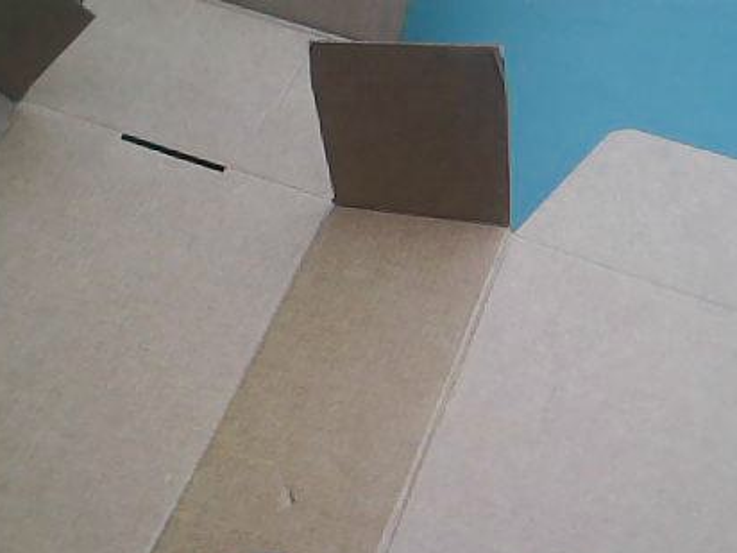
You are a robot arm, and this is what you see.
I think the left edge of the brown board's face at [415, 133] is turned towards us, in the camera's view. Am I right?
No.
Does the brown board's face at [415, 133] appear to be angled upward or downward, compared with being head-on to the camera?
Downward.
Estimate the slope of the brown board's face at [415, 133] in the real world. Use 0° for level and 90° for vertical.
89 degrees.
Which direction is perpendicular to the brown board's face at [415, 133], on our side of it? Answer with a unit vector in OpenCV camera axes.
[-0.26, 0.75, -0.60]
